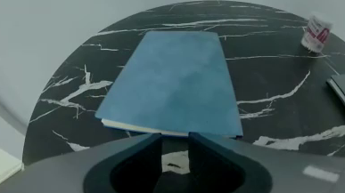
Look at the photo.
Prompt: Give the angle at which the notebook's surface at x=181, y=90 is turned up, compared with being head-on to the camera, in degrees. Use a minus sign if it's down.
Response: 41

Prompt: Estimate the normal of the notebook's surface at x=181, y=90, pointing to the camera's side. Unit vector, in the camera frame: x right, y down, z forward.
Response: [-0.08, -0.62, -0.78]

